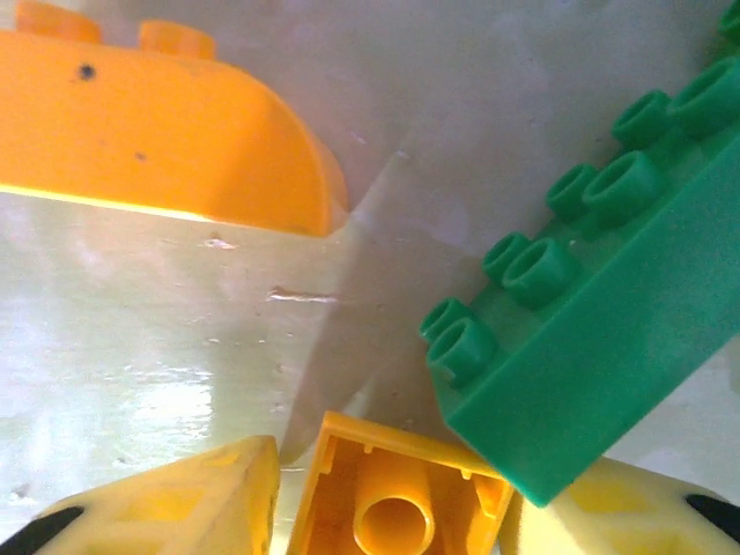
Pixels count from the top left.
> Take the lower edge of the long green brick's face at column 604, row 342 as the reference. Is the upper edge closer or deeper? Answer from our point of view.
Closer.
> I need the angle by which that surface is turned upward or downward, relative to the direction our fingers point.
15° up.
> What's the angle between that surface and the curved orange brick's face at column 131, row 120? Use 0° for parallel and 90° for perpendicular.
2°.
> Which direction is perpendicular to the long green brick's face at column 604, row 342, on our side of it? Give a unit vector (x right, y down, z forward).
[-0.02, 0.16, -0.99]
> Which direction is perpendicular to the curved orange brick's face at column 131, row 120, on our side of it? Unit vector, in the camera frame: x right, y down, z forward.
[-0.03, 0.12, -0.99]
